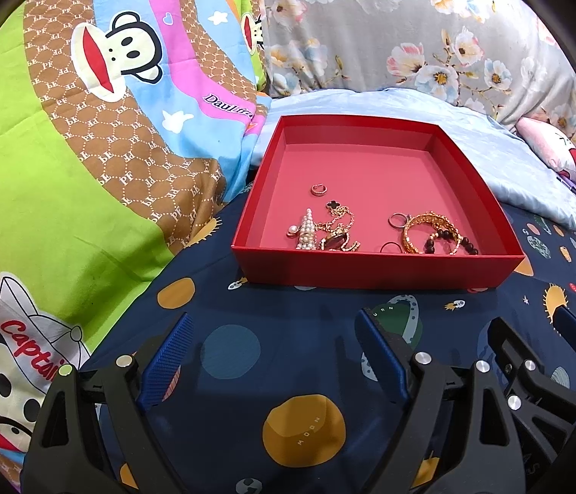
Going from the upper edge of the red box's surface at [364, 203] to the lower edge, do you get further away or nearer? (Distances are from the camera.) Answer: nearer
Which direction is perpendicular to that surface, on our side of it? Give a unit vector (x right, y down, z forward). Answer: x=-0.10, y=-0.62, z=-0.78
